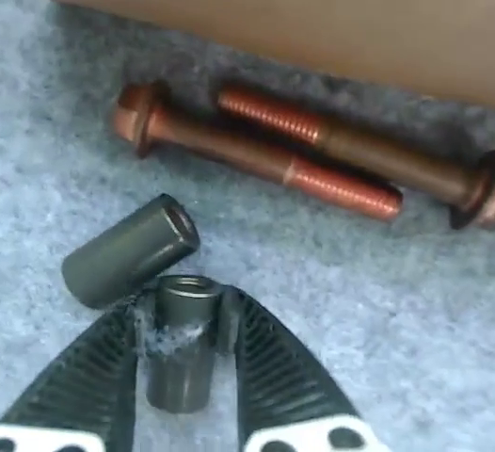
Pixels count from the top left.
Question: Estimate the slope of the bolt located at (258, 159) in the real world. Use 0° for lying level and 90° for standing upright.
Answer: 4 degrees

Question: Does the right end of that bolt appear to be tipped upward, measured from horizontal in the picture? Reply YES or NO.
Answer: NO

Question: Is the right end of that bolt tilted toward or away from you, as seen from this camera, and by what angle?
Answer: 2 degrees toward me

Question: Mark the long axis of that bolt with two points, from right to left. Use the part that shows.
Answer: (399, 209) and (116, 108)

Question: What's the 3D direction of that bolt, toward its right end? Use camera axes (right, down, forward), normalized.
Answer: (0.94, 0.34, 0.00)

